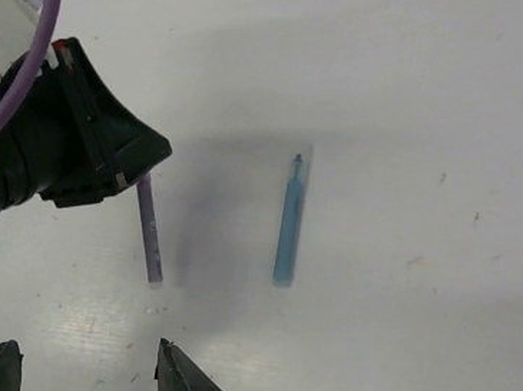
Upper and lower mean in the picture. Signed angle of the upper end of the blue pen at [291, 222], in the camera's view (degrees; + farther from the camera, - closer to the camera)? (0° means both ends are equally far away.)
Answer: 22
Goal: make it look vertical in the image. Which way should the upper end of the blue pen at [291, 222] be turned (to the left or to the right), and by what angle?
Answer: turn it 9 degrees left
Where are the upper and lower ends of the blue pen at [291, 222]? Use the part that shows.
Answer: [301, 155] and [281, 286]
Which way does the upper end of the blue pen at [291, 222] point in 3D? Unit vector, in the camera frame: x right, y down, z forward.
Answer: (0.13, -0.91, 0.40)
